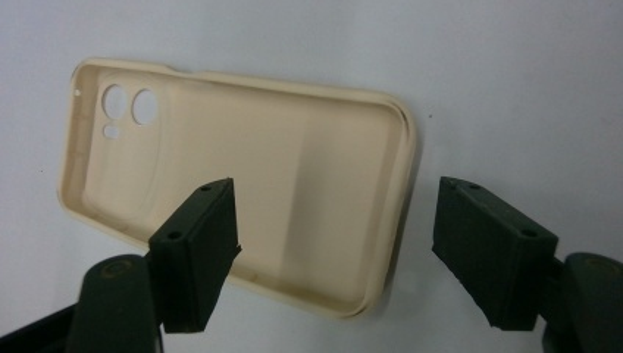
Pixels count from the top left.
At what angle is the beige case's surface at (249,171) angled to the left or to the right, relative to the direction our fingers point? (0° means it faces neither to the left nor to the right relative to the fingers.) 22° left.
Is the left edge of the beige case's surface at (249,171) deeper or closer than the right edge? Deeper.
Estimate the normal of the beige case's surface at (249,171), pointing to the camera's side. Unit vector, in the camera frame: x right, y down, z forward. x=-0.36, y=0.00, z=-0.93
